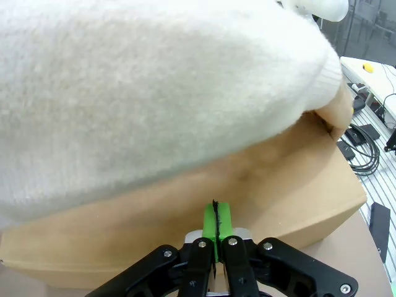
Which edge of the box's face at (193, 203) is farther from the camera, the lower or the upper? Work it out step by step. Normal (right, down, forward): (0.01, -0.66, -0.75)
Result: upper
